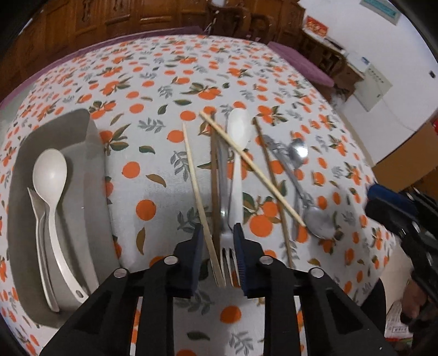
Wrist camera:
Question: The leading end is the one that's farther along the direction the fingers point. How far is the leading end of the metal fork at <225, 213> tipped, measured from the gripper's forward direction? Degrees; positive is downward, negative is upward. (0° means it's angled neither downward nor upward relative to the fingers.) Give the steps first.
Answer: Ends: upper <221, 139>; lower <228, 286>
Axis, lower to upper (right, down, forward): [-0.04, -0.88, 0.48]
Fingers: [-0.01, -0.22, 0.98]
Result: -49

